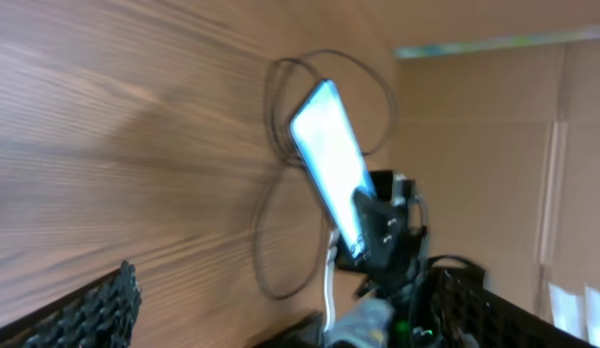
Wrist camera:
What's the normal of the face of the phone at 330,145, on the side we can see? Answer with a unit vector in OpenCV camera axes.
[0.78, -0.08, -0.62]
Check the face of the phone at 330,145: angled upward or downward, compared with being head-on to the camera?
Up.
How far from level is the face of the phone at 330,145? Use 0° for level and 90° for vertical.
11°.
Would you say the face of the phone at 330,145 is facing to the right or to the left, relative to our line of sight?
Right.
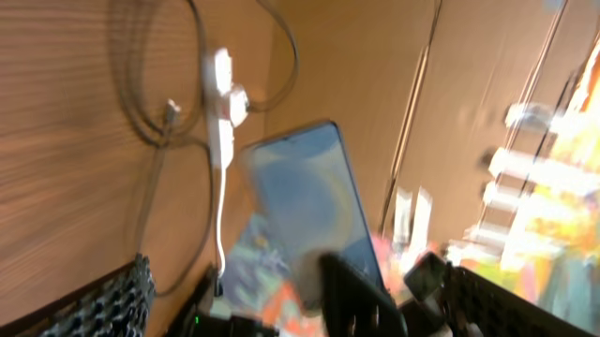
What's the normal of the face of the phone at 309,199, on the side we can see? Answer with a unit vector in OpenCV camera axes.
[0.12, 0.16, -0.98]
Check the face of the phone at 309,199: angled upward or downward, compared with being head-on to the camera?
Down.
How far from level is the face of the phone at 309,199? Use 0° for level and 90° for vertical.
77°.
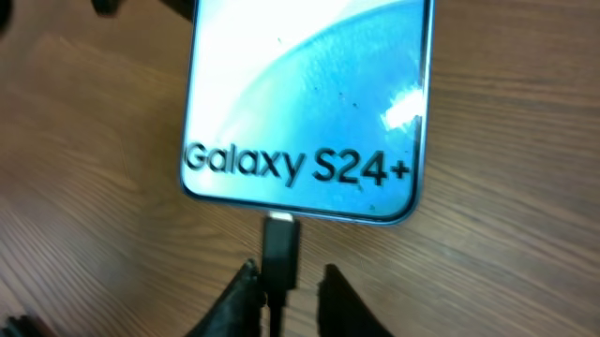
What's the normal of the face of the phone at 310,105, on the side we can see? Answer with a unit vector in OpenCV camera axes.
[-0.31, -0.09, -0.95]
